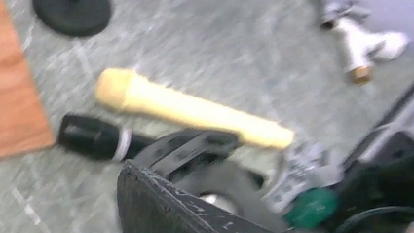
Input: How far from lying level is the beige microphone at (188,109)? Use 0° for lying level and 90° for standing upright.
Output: 4 degrees.
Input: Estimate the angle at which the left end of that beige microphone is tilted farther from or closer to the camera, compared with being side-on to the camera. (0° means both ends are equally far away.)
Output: 27 degrees closer to the camera.
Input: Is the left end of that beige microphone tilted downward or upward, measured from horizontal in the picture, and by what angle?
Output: 16 degrees upward.
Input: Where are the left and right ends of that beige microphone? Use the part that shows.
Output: (97,83) and (293,140)
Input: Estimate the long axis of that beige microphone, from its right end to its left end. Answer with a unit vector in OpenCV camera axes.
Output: (-0.84, -0.26, -0.47)
